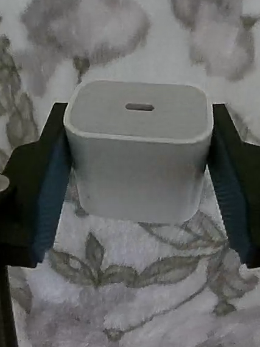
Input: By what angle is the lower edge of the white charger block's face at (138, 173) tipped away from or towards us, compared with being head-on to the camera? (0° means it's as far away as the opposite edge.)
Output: away from us by 51 deg
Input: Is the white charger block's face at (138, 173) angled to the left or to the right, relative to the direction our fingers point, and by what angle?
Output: to the left by 4 deg
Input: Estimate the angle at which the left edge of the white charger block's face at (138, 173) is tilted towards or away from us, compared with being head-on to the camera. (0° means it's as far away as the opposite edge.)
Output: away from us by 6 deg
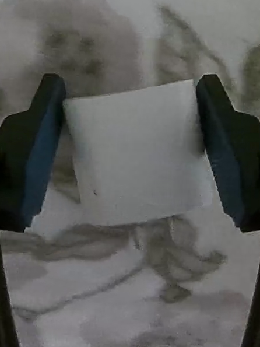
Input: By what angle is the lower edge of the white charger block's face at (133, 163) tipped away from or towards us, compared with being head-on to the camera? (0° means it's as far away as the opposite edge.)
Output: away from us by 22 deg
